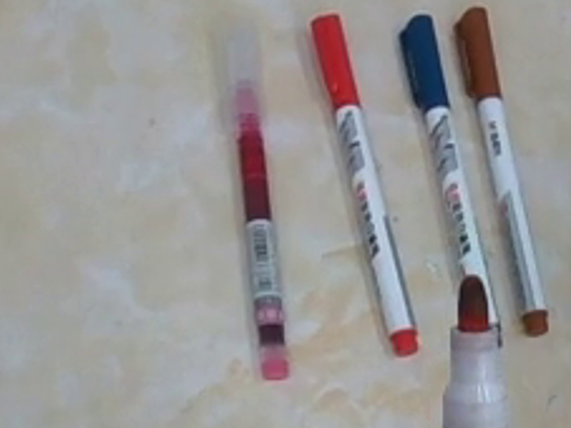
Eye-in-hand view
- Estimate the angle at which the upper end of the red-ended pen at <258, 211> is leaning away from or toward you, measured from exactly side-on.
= 32° away.
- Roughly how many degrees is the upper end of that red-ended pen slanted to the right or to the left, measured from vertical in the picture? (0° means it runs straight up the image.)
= 6° left.
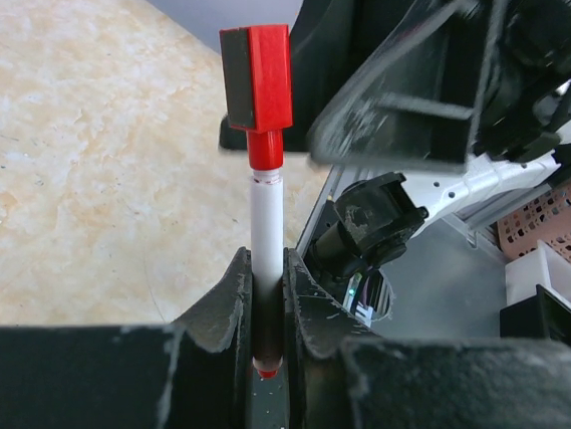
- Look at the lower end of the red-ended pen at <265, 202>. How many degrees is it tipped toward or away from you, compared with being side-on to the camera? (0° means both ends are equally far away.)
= 30° away.
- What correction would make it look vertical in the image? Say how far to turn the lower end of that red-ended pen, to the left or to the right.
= Turn it 2° left.
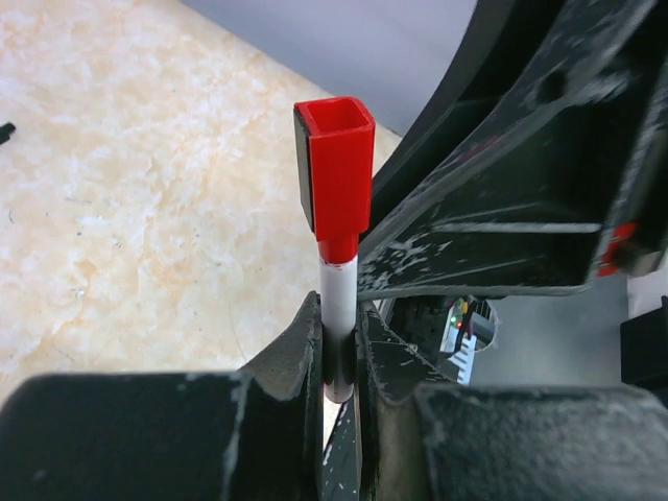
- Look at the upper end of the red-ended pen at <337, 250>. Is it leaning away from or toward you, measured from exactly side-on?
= Toward.
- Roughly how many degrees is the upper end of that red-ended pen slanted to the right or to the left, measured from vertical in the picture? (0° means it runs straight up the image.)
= 1° left.
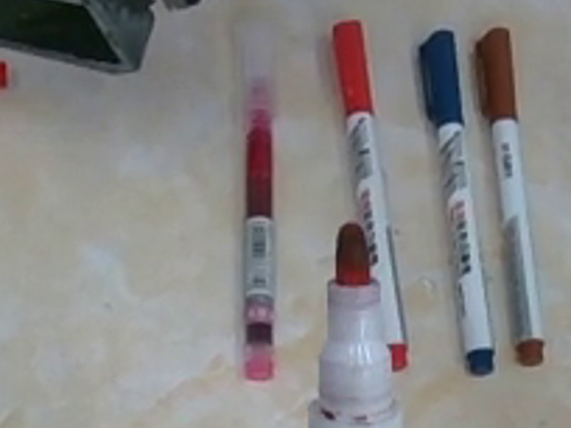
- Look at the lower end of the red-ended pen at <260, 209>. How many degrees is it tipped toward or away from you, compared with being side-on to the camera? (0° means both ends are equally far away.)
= 32° toward.
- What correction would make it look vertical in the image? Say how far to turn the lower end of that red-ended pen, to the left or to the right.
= 0°.
